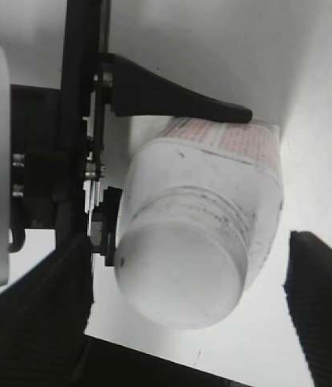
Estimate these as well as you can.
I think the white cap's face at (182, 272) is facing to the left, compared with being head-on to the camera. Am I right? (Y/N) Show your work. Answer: Normal (right, down, forward): (-0.24, 0.34, -0.91)
Result: Y
